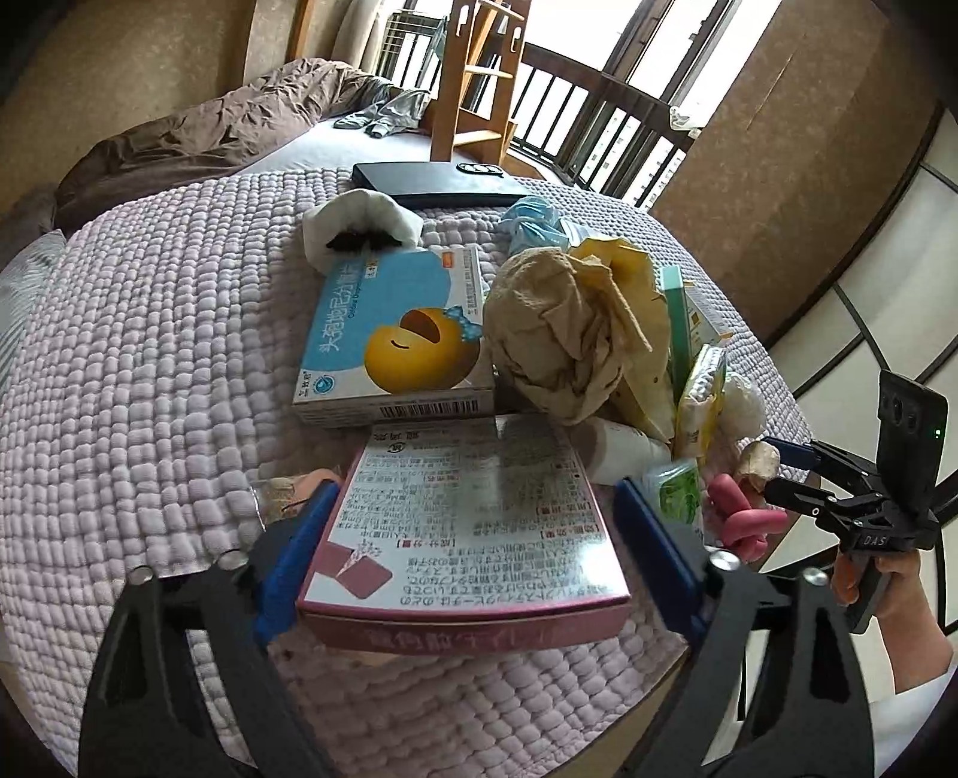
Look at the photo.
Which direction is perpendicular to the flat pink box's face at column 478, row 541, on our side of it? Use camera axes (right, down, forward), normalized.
[-0.04, -0.91, -0.41]
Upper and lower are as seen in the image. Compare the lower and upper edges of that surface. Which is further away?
Upper
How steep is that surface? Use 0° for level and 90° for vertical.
37 deg
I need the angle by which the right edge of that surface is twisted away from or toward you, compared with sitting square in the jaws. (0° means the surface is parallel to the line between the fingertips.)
3 deg toward
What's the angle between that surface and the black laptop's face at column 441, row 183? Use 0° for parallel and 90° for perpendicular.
36 deg
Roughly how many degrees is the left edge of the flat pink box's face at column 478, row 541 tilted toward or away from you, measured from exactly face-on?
3 deg away
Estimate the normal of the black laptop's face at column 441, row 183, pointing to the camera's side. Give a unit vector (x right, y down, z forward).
[0.30, -0.54, -0.78]
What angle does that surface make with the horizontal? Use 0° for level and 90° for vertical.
1 deg
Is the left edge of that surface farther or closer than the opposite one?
Closer
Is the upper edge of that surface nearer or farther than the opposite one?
Farther
